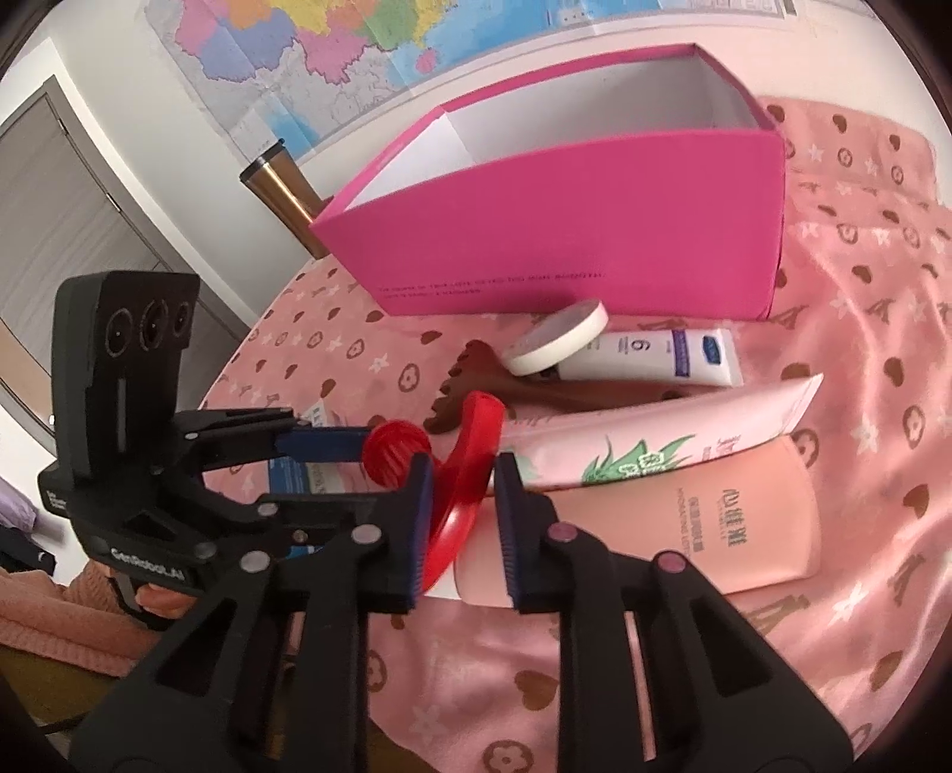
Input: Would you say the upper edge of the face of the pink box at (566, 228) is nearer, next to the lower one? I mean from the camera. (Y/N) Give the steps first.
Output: Normal (right, down, forward): [-0.37, 0.85, -0.38]
Result: Y
